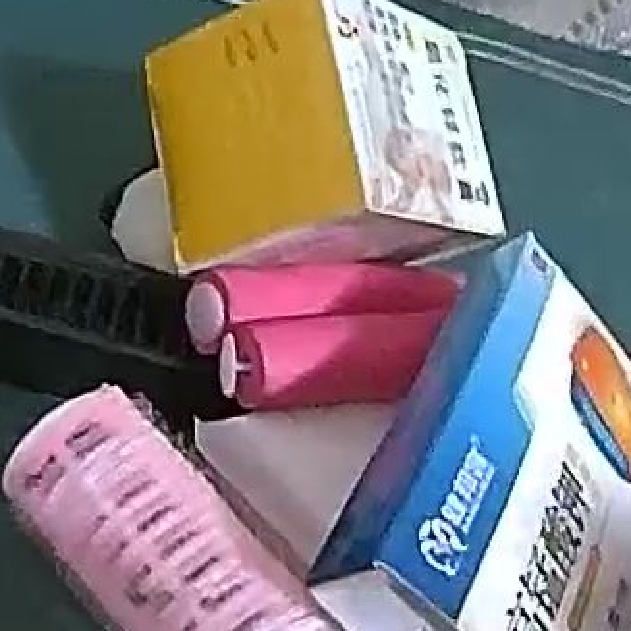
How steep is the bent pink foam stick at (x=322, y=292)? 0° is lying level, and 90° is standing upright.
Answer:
0 degrees
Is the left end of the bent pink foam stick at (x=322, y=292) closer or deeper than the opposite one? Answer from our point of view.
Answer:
closer
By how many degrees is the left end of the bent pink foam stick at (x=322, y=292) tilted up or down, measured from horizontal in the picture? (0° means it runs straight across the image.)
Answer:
3 degrees down
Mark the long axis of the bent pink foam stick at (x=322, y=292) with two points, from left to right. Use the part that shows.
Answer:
(x=185, y=300) and (x=459, y=285)
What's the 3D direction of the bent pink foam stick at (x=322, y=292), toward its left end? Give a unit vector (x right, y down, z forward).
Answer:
[-0.85, 0.06, -0.53]
